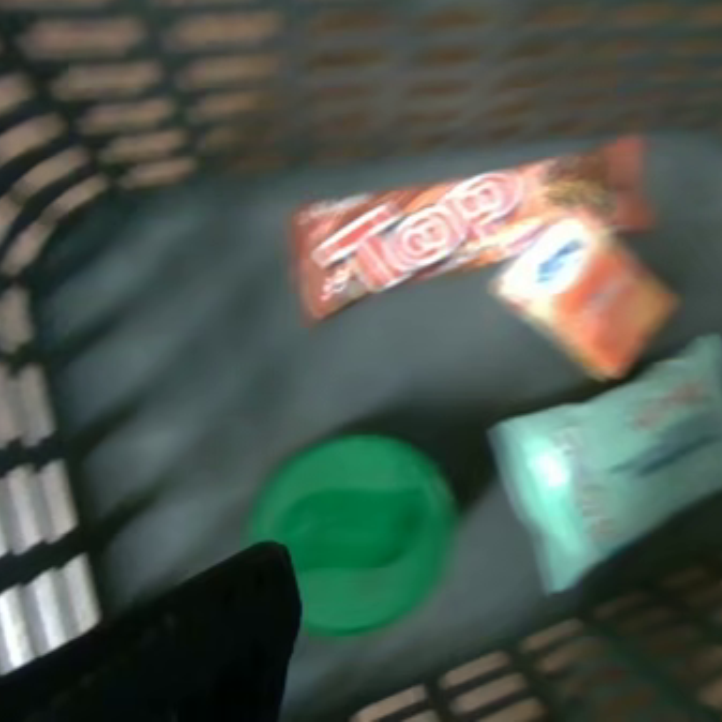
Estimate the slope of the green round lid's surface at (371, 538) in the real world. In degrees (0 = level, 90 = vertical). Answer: 14°.
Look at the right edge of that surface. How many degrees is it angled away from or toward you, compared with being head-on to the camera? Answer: 1° toward.
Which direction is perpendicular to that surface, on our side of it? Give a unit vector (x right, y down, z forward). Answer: x=-0.02, y=-0.35, z=-0.94
